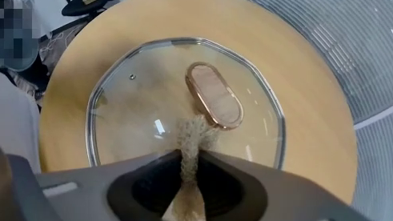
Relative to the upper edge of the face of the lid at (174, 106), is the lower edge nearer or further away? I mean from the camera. nearer
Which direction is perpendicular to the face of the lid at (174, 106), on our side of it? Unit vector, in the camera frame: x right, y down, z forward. [0.22, -0.31, -0.93]
